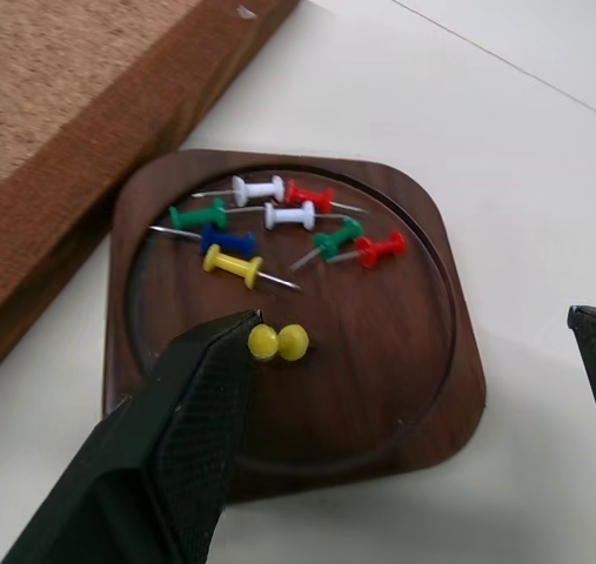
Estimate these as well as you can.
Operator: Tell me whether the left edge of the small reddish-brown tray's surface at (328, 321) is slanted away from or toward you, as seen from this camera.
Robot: toward me
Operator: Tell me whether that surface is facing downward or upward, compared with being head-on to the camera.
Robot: upward
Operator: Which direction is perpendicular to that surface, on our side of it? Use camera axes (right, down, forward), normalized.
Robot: x=0.20, y=-0.41, z=-0.89
